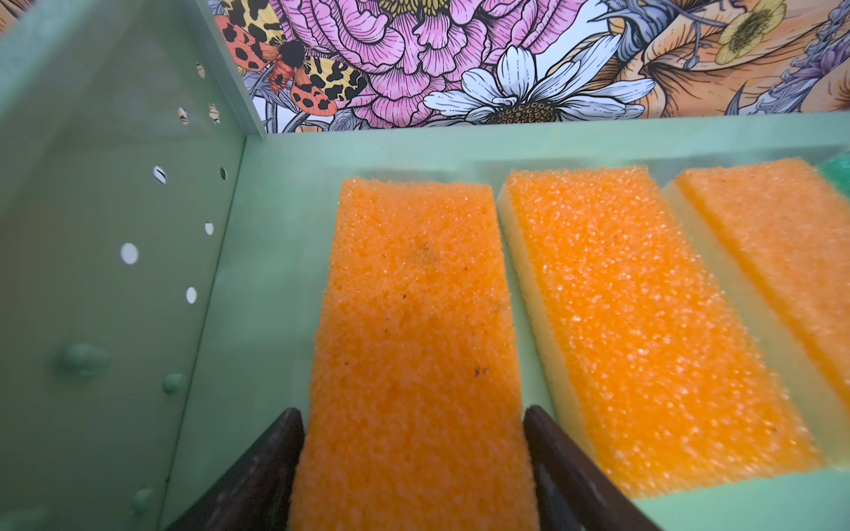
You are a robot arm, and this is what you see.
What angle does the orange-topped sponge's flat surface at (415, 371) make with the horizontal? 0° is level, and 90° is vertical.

4 degrees

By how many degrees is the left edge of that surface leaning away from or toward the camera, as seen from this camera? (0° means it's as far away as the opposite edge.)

Toward by 5 degrees

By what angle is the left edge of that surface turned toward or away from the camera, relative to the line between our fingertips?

Toward by 4 degrees

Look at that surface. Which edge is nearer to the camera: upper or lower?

Lower

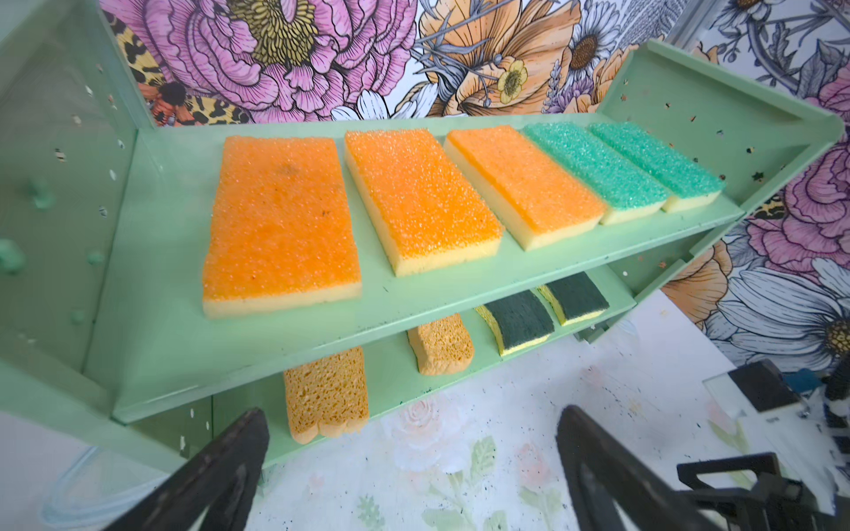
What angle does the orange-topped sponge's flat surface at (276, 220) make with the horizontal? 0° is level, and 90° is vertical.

1 degree

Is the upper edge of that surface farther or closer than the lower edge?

Farther

